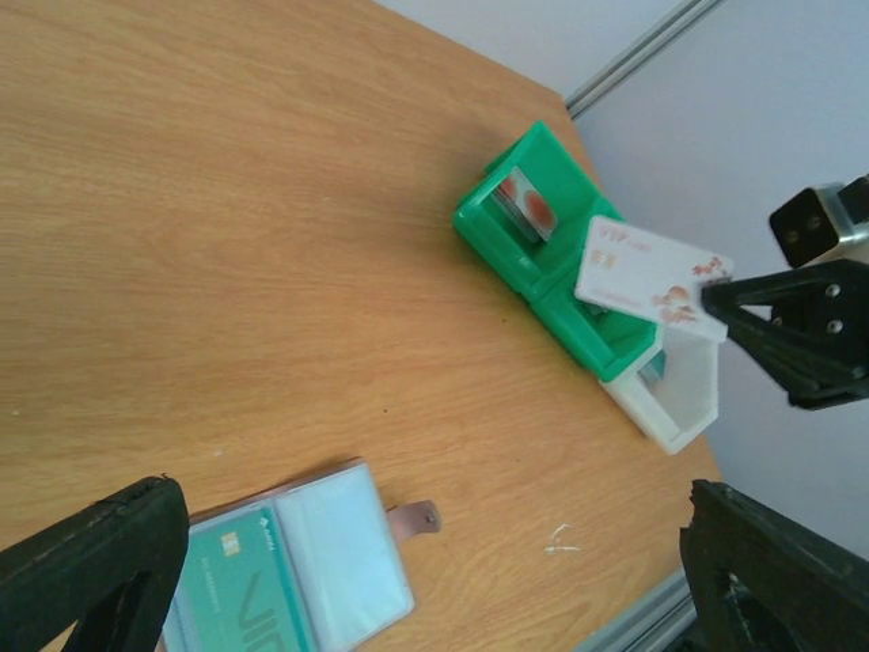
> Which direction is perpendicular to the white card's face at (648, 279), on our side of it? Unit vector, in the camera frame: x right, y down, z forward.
[0.05, -0.34, -0.94]
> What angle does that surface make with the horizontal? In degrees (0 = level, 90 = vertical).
37°
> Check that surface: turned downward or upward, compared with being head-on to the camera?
up
